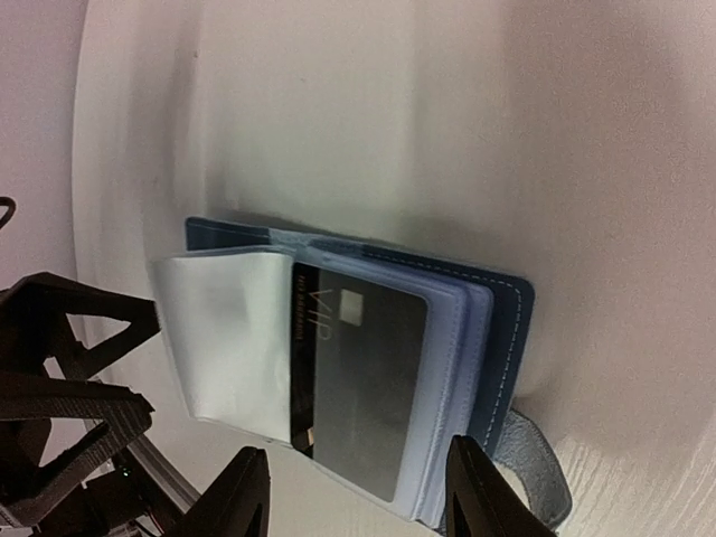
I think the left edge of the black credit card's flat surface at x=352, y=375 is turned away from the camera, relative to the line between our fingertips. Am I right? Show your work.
Normal (right, down, forward): [-0.60, 0.17, -0.78]
Line between the fingertips: [1.00, -0.02, 0.03]
Result: yes
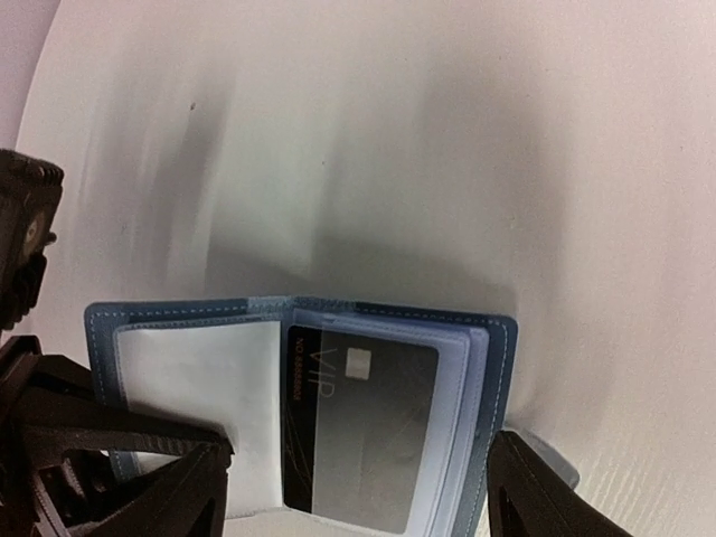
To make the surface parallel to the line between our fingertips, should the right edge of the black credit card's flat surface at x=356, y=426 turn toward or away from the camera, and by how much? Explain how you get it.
Normal (right, down, forward): [-0.32, 0.04, -0.95]
Line between the fingertips: [1.00, -0.02, 0.03]
Result: turn it away from the camera by 20°
